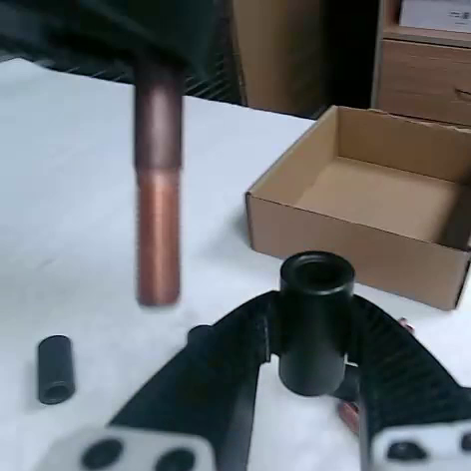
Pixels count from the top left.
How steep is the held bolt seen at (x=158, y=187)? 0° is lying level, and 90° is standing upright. 52 degrees
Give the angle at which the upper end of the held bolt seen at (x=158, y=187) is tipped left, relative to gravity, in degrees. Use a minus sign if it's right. -18
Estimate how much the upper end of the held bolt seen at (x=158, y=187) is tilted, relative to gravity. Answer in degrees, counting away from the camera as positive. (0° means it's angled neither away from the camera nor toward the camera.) 36
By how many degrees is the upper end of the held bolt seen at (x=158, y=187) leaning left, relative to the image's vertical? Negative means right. 0
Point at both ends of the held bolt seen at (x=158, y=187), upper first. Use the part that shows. (x=157, y=61) and (x=159, y=306)
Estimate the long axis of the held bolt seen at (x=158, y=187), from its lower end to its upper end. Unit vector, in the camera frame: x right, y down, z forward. x=0.00, y=-1.00, z=-0.03
